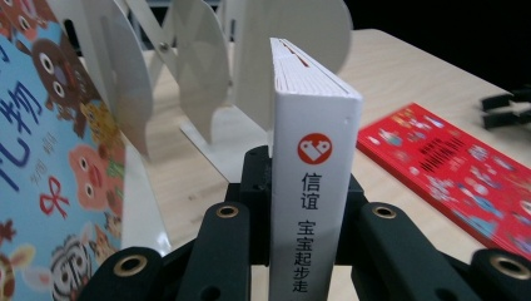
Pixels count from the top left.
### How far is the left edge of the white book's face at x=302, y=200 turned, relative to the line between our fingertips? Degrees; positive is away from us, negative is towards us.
1

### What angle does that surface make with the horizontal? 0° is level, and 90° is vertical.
77°

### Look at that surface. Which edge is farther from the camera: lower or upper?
the lower edge

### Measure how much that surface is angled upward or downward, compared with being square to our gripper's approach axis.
10° downward

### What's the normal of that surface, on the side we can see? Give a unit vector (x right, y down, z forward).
(-0.02, 0.46, -0.89)

